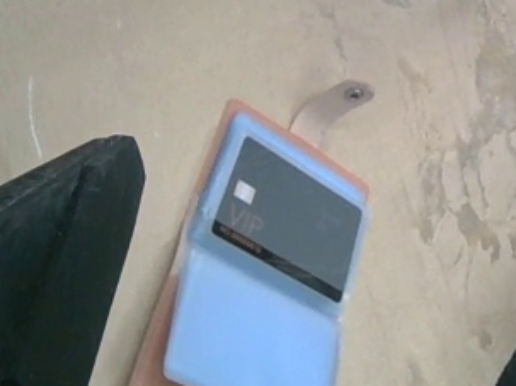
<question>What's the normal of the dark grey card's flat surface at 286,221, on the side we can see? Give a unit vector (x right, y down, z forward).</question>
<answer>[0.59, -0.18, -0.79]</answer>
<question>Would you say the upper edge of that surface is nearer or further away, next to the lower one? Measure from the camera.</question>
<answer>further away</answer>
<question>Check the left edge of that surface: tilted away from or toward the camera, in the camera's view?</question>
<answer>toward</answer>
